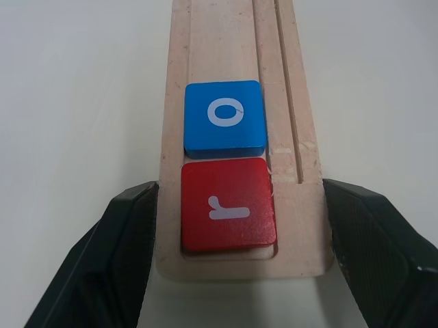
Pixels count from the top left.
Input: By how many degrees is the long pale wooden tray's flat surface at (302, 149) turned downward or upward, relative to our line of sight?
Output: 27° upward
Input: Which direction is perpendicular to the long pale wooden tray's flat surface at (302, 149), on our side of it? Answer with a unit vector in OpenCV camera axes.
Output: x=-0.03, y=-0.39, z=-0.92
